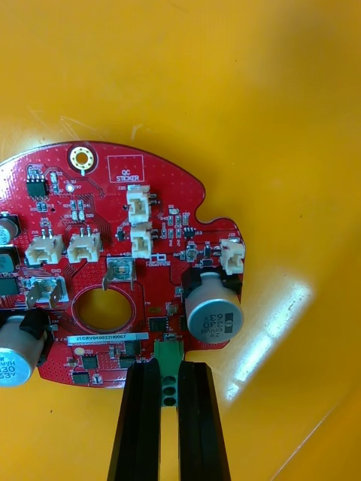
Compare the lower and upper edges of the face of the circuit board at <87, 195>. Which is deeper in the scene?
The lower edge
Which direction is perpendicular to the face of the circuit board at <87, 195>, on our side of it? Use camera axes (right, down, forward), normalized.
[0.10, 0.40, -0.91]
